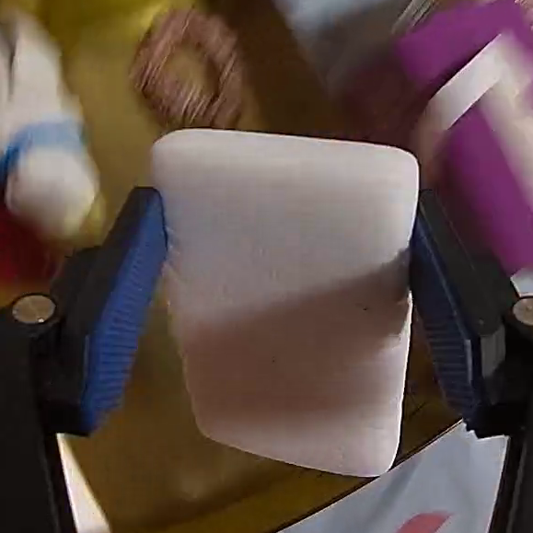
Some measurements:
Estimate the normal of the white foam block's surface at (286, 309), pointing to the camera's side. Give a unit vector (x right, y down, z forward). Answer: x=-0.25, y=0.45, z=-0.86
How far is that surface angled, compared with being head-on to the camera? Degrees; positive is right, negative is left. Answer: -15
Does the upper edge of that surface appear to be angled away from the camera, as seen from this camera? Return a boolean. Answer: false
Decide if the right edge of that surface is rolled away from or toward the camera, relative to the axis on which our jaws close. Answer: toward
